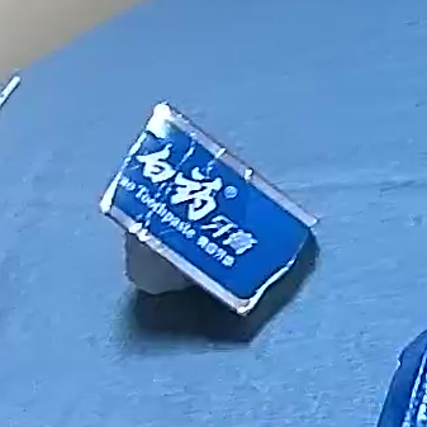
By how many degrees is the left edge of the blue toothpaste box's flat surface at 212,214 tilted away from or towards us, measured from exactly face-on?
towards by 11°
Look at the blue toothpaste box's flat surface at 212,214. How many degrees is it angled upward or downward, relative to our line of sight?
up by 13°
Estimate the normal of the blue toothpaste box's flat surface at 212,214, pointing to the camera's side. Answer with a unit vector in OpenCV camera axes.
x=0.18, y=-0.22, z=-0.96
